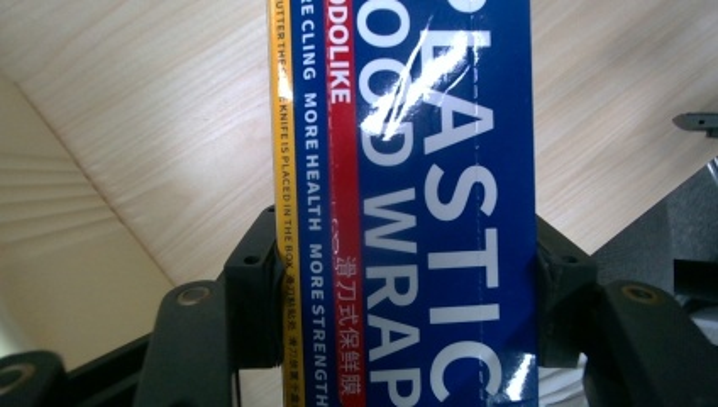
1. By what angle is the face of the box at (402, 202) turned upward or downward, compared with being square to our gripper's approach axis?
16 degrees upward.
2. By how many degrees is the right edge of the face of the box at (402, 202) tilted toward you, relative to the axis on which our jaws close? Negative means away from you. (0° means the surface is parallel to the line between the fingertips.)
-2
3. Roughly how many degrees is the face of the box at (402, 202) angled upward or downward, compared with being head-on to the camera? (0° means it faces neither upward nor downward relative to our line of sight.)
1 degree downward.
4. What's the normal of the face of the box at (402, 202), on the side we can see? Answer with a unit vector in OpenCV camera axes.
[0.03, 0.02, -1.00]
